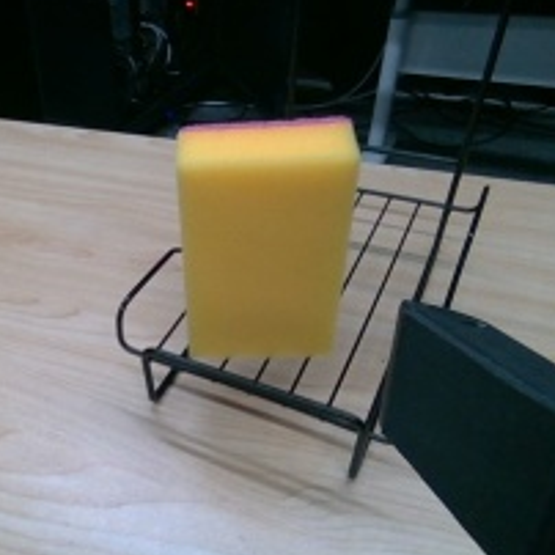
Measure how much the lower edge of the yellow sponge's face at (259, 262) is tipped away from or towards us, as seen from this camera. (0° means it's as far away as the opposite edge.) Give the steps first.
Normal (right, down, forward): (0.10, 0.61, -0.78)
Result: away by 37°
